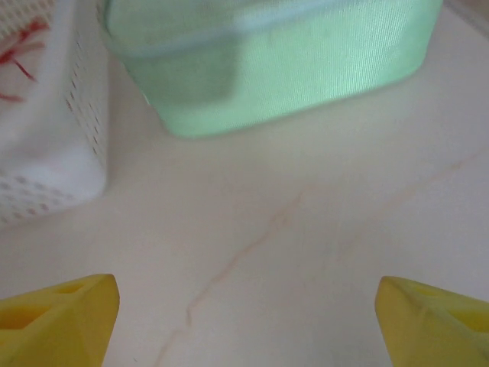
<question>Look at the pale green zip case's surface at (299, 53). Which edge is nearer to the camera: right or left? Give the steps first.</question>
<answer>Normal (right, down, forward): x=0.19, y=0.84, z=-0.51
Result: Left</answer>
